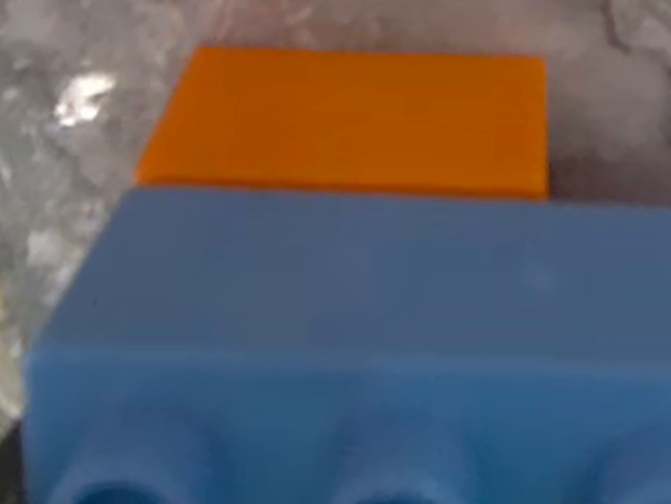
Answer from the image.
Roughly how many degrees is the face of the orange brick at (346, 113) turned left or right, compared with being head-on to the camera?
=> Left by 1°
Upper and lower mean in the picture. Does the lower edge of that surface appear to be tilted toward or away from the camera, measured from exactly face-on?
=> Toward
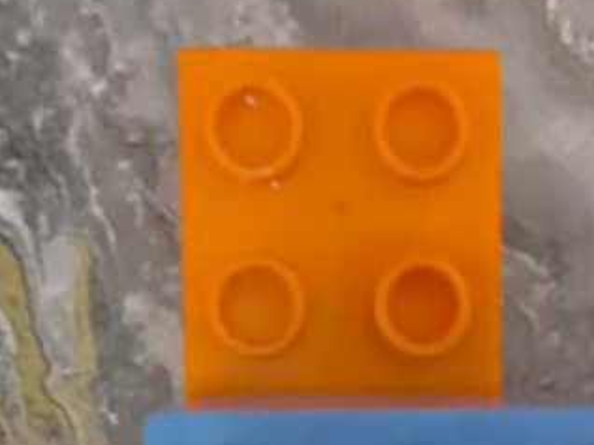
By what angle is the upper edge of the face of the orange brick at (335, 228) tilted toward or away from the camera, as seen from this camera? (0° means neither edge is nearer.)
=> Away by 5°
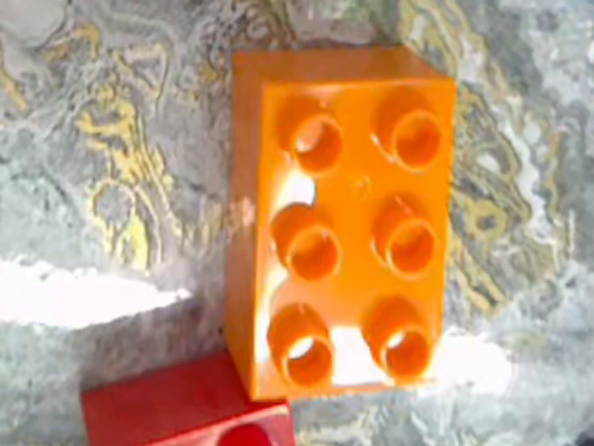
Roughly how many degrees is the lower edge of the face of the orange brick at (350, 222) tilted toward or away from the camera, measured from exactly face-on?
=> Away by 23°
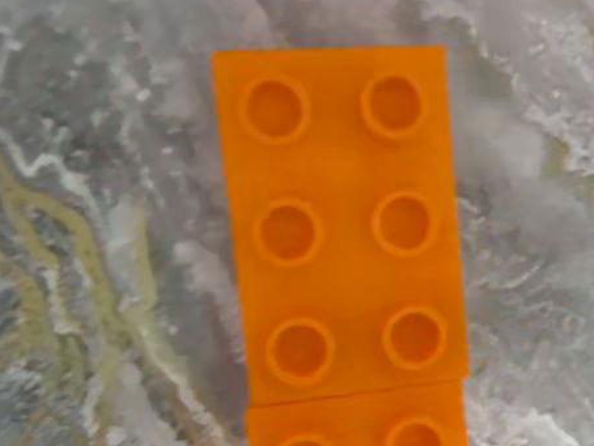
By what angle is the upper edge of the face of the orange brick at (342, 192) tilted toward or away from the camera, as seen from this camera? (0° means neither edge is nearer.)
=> Toward by 2°
